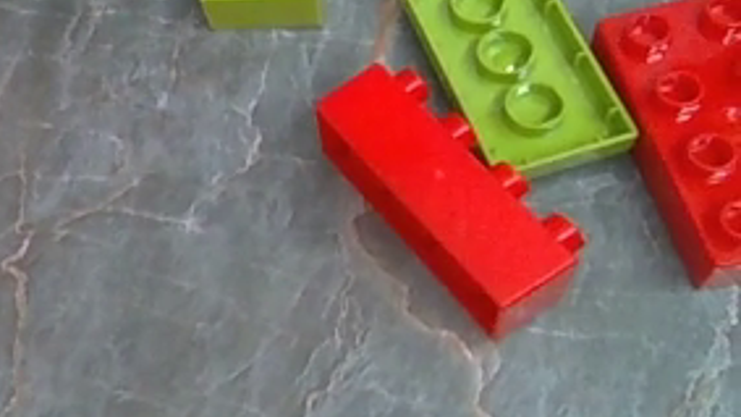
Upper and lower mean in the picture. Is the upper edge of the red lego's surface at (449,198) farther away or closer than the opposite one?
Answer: farther away
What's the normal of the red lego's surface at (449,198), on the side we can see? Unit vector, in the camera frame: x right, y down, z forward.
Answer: x=-0.03, y=-0.33, z=-0.94
